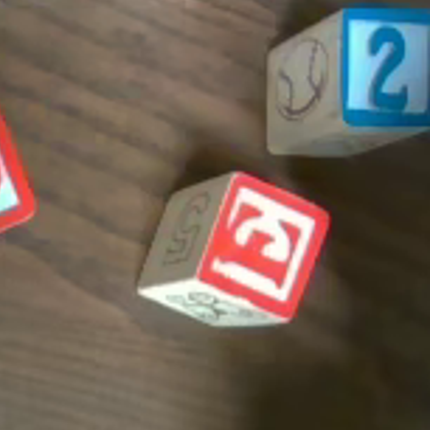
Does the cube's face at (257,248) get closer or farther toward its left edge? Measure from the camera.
closer
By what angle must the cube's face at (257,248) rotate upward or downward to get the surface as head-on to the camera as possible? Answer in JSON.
{"turn": "down", "degrees": 9}
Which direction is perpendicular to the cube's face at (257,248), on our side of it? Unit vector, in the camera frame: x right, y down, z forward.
(0.54, -0.16, -0.83)
